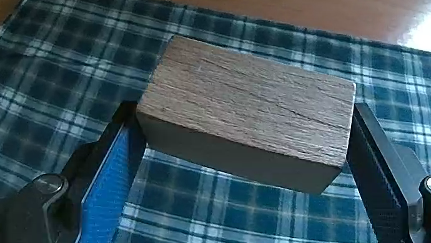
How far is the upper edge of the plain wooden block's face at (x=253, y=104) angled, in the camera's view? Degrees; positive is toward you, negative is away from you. -27
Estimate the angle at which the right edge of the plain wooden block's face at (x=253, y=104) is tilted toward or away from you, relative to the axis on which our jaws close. 2 deg away.
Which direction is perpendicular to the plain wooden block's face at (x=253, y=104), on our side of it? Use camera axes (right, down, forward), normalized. (-0.01, -0.41, -0.91)
